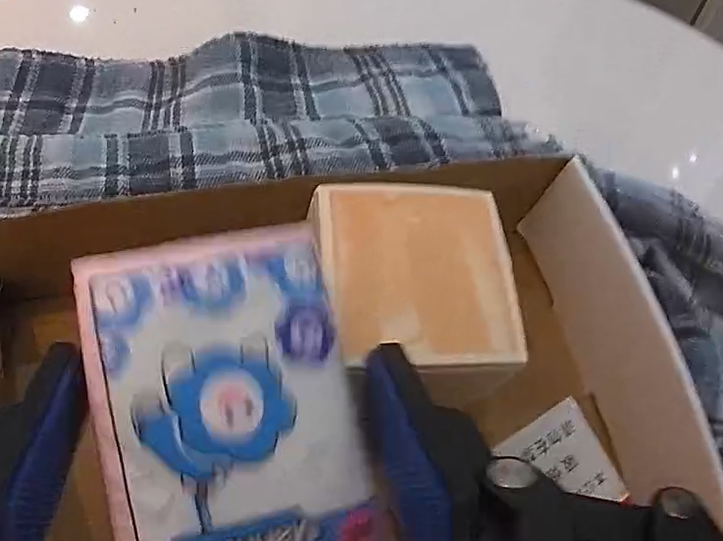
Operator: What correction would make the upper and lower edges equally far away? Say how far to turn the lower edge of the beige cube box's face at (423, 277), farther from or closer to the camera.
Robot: Turn it 27 degrees farther from the camera.
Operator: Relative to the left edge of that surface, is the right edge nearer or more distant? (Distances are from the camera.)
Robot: More distant.
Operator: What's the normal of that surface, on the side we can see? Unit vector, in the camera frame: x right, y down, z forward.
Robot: x=0.22, y=-0.44, z=-0.87
